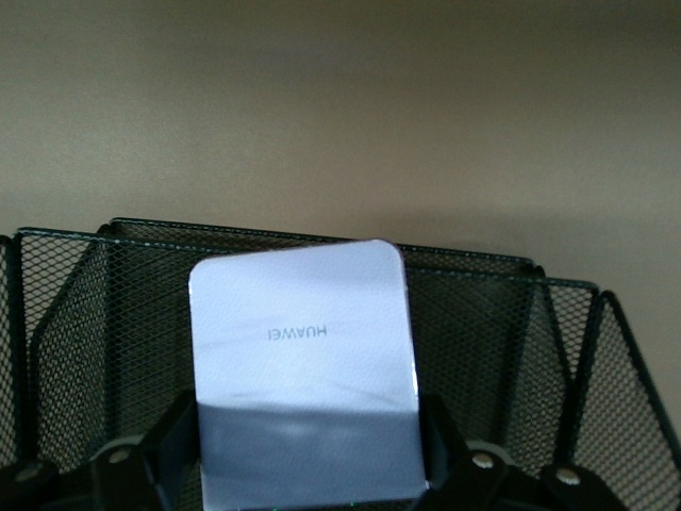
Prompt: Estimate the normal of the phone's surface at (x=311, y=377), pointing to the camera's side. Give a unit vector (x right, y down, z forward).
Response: x=-0.04, y=-0.13, z=-0.99

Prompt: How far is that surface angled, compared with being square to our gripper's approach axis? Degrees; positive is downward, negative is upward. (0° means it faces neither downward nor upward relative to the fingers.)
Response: -14

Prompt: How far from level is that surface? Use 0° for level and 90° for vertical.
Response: 15 deg

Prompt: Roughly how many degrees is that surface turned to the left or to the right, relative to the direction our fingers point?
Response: 2 deg left

